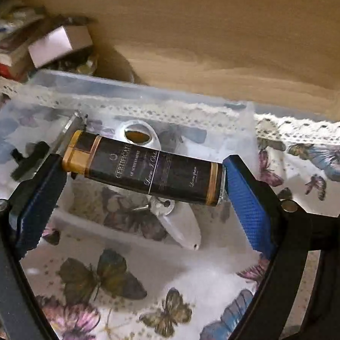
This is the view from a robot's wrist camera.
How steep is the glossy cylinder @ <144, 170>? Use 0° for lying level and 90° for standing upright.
5°
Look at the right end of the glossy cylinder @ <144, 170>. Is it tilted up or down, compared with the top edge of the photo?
down
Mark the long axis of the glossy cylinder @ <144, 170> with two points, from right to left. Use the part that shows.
<225, 188> and <65, 147>
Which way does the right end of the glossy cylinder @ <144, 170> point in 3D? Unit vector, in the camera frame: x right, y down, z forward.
x=0.97, y=0.24, z=0.06
